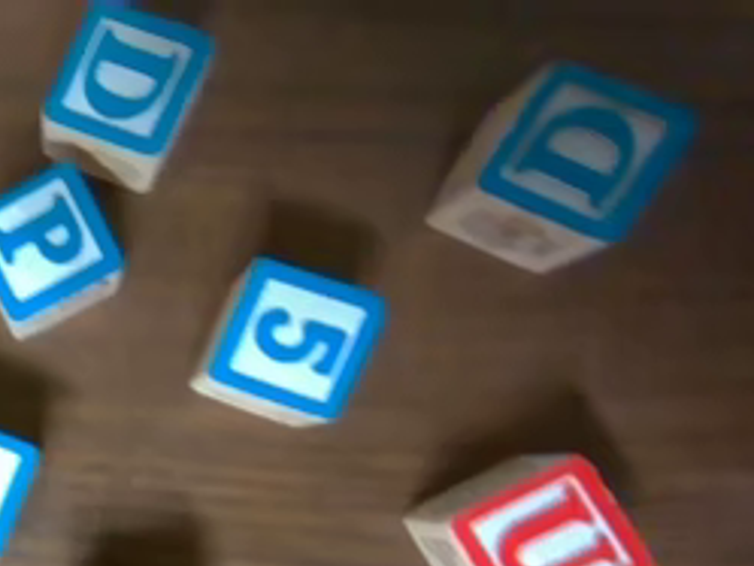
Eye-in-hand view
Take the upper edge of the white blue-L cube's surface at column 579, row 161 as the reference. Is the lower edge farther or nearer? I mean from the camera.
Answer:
nearer
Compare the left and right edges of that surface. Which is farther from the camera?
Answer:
the right edge
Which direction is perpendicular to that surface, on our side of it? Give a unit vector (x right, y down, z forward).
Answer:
[0.26, -0.17, -0.95]
